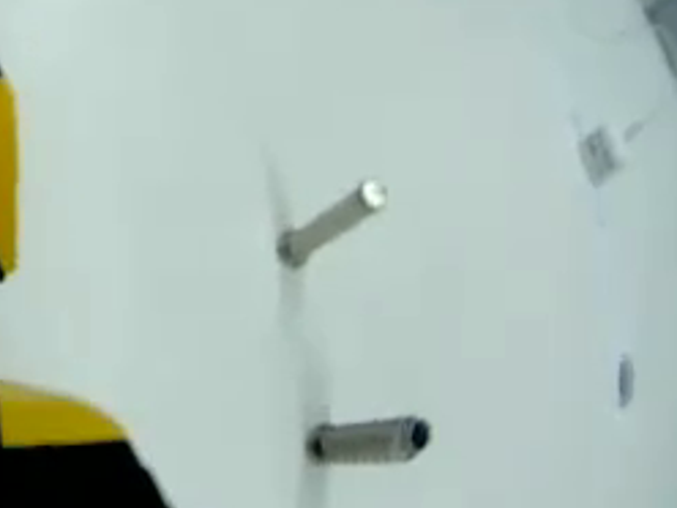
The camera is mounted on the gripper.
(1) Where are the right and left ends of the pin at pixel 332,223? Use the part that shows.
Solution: 383,187 and 280,256
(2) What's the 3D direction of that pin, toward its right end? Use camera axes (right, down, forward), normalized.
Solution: [0.60, -0.30, -0.74]
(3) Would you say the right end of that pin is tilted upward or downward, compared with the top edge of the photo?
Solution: up
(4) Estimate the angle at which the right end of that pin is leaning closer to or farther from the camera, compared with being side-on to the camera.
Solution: closer by 48 degrees
